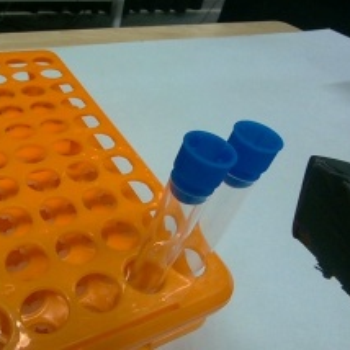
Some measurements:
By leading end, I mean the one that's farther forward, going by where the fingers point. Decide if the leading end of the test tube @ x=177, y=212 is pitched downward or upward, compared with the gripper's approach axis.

downward

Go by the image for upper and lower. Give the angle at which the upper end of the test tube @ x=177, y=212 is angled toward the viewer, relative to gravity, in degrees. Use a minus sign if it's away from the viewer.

3

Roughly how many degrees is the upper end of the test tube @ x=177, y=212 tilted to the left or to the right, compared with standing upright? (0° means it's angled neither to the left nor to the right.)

to the right by 1°

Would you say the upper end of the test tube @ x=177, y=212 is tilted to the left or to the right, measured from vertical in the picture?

to the right

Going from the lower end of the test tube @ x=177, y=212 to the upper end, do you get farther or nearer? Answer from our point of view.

nearer

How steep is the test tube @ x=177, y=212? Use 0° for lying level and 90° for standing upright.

87°

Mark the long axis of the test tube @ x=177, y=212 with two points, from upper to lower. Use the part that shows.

x=213, y=134 and x=140, y=290

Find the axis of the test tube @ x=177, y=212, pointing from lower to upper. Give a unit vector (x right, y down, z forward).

[0.28, -0.69, -0.67]

